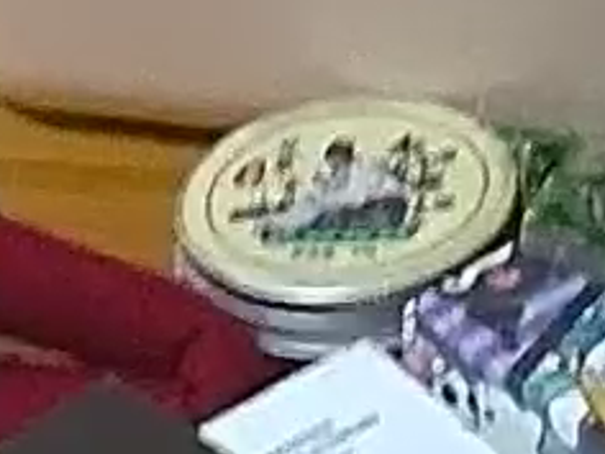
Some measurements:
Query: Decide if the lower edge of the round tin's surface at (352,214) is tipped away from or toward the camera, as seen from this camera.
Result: Toward the camera
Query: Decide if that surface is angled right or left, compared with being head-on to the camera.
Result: Left
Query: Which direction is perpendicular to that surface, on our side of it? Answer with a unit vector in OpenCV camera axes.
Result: [-0.14, -0.80, -0.58]
